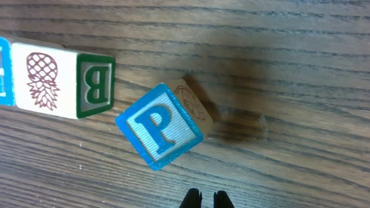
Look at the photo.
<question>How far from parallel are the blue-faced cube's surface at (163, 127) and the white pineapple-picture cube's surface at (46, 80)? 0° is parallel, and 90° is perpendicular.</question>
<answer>1°.</answer>
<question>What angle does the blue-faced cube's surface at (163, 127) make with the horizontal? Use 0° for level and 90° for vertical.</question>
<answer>1°.</answer>
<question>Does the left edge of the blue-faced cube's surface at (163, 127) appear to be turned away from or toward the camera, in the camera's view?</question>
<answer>Away.</answer>
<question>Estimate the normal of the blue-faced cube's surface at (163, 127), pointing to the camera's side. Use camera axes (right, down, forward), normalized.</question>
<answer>(-0.25, 0.13, -0.96)</answer>
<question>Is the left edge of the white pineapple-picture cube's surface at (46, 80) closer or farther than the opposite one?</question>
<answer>Farther.</answer>
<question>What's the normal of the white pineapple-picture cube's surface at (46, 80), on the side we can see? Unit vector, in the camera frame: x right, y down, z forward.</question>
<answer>(-0.23, 0.15, -0.96)</answer>
